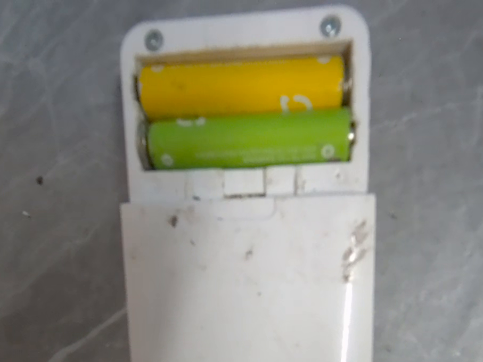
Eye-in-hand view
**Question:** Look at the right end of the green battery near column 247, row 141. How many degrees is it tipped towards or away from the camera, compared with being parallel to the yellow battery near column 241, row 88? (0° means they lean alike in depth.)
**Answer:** 0°.

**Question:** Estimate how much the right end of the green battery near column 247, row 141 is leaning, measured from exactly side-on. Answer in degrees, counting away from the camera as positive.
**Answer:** -7

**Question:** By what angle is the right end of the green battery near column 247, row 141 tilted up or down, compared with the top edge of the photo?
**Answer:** 4° up.

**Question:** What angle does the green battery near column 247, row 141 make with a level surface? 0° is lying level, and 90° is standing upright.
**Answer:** 4°.

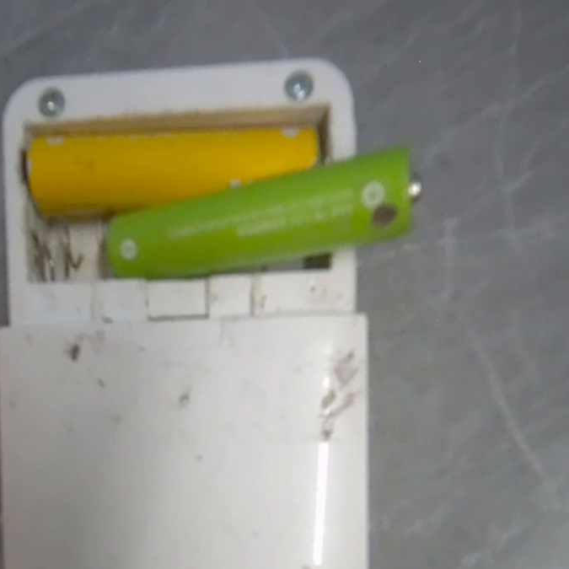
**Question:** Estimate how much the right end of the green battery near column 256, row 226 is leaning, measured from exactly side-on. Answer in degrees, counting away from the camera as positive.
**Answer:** -5

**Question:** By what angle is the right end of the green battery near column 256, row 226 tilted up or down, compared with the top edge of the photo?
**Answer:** 13° up.

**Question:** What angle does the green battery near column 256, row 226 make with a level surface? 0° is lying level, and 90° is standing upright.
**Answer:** 2°.

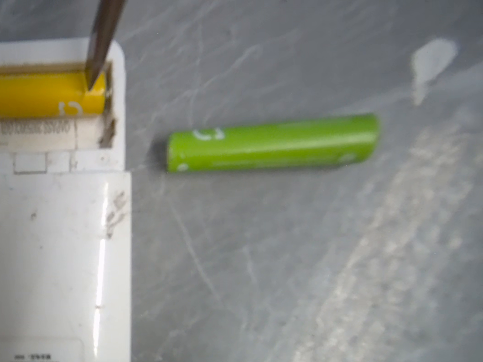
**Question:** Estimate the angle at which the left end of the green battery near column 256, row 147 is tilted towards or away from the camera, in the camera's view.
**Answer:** 17° towards.

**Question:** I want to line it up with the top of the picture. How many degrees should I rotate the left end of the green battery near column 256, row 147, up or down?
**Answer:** Turn it 4° up.

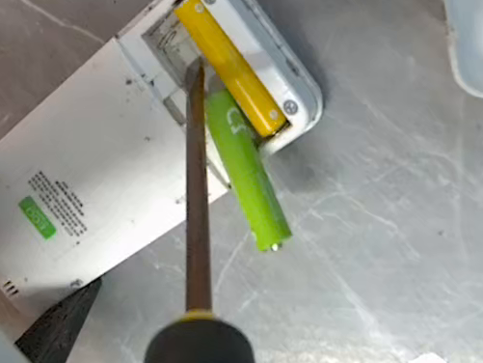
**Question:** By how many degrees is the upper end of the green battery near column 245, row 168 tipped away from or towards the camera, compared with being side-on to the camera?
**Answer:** 2° away.

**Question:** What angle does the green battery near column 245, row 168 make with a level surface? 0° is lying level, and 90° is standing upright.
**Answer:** 2°.

